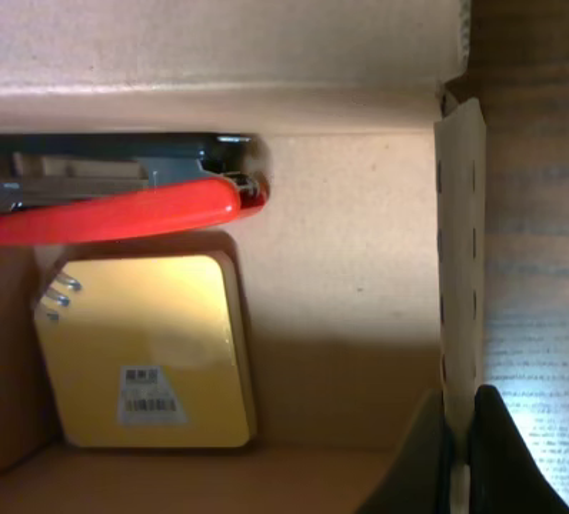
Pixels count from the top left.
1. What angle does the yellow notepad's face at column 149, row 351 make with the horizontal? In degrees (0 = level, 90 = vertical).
4°
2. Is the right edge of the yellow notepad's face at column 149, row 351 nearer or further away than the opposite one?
nearer
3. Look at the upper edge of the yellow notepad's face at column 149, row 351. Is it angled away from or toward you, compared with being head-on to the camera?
toward
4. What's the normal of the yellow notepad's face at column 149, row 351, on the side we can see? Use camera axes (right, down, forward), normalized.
x=-0.39, y=0.21, z=-0.90
